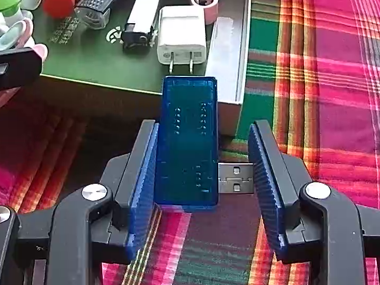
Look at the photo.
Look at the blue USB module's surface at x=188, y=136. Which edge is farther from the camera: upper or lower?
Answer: the upper edge
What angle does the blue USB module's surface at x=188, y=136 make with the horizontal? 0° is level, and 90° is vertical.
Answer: 11 degrees
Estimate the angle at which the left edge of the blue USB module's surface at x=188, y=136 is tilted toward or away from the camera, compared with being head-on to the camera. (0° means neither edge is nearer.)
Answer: away from the camera by 8 degrees
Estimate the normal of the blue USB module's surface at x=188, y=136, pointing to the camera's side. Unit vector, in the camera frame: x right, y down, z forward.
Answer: [-0.13, -0.31, -0.94]
